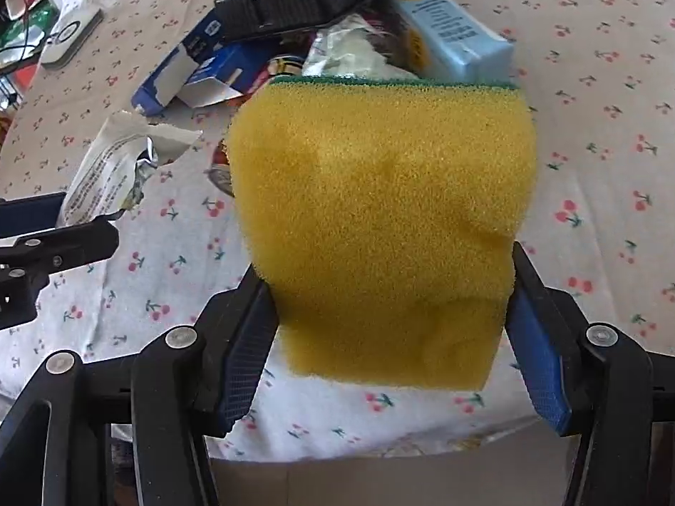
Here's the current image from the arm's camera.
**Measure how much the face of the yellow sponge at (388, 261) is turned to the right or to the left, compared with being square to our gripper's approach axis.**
5 degrees to the left

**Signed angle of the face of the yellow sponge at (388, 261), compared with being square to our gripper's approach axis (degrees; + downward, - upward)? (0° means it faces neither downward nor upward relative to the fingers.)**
13

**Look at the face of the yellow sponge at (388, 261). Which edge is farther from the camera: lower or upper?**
The lower edge

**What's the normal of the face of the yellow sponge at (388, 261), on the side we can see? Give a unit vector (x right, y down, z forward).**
x=-0.19, y=0.68, z=-0.71

